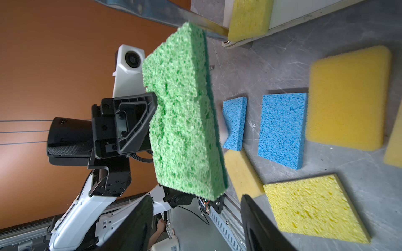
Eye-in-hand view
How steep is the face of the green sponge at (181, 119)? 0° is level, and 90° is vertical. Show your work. Normal (right, down, forward): [-0.64, 0.13, -0.76]
Up: [-0.85, 0.03, -0.53]
Result: 19 deg
